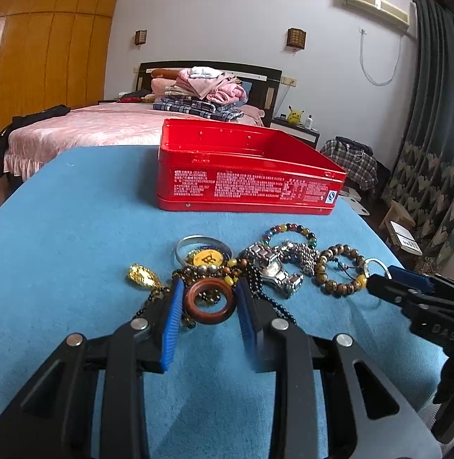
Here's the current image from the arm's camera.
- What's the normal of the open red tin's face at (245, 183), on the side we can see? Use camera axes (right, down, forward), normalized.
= x=0.22, y=0.61, z=-0.76
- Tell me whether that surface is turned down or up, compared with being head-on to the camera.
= down
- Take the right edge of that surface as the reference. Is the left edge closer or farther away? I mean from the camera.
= closer
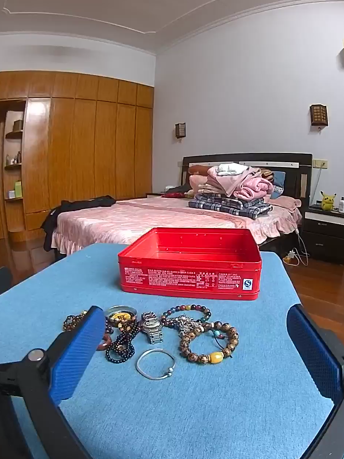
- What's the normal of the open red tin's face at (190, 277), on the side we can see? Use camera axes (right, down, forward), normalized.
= x=-0.23, y=0.21, z=-0.95
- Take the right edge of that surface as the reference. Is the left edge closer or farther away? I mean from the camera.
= farther away
